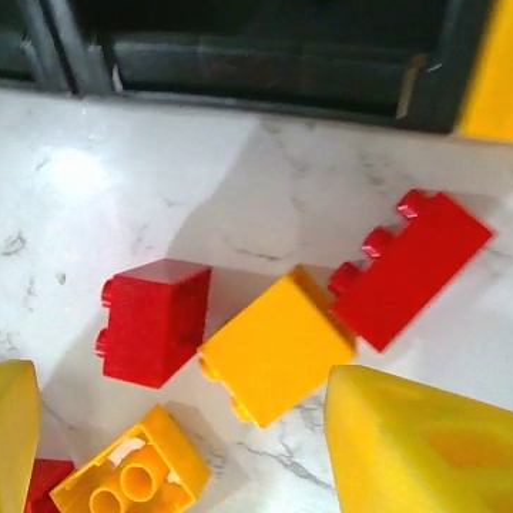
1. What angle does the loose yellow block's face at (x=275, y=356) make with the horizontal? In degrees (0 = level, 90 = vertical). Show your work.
Normal (right, down, forward): x=-0.17, y=0.11, z=-0.98
Up: x=-0.18, y=0.12, z=-0.98
Result: 1°
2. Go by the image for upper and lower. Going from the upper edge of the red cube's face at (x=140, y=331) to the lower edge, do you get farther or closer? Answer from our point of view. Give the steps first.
Normal (right, down, forward): x=-0.20, y=0.10, z=-0.98
Result: farther
